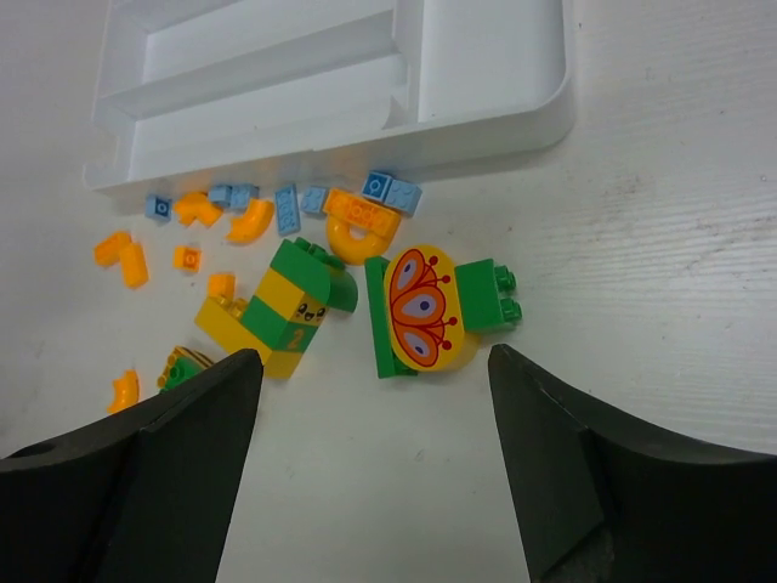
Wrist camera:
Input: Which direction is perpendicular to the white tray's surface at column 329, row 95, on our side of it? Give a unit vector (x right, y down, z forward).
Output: [-0.42, -0.16, -0.89]
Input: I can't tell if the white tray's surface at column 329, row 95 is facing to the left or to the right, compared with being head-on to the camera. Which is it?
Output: Left.
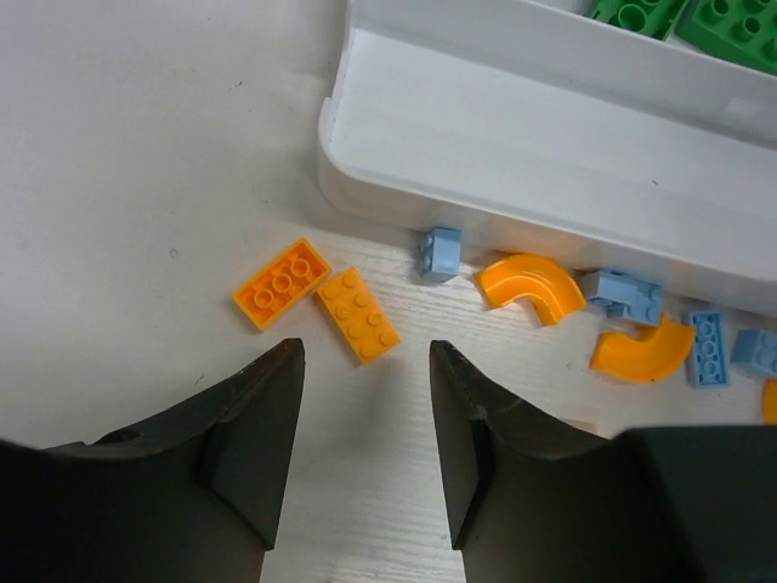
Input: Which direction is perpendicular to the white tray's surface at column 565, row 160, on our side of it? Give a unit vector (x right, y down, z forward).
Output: [0.15, -0.12, -0.98]
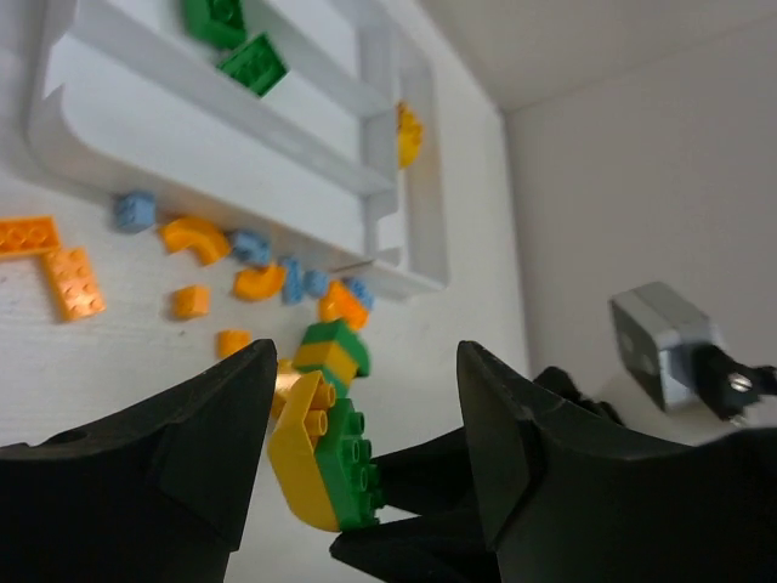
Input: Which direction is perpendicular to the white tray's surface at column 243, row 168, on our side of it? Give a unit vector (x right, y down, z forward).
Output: [0.83, -0.15, -0.54]
